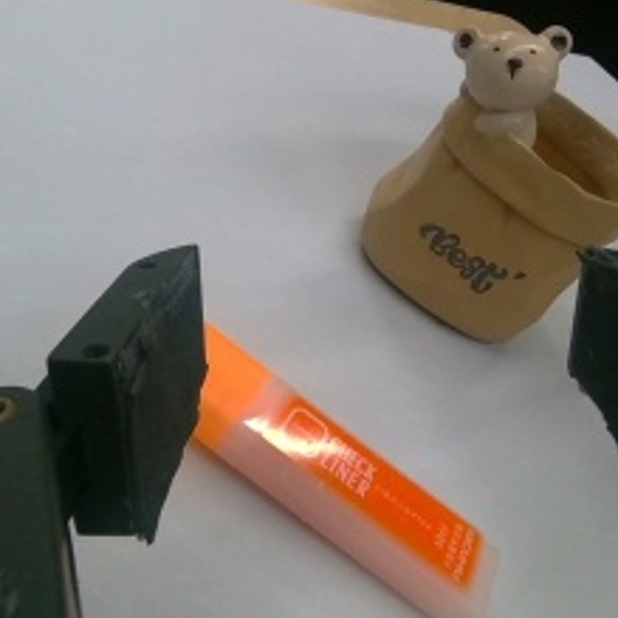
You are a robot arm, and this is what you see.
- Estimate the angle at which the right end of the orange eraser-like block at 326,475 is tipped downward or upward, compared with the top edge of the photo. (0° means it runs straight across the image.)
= 39° downward
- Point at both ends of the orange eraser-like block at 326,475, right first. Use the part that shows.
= 489,605 and 180,358
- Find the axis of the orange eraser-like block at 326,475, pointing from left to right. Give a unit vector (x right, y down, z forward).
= (0.79, 0.62, -0.05)
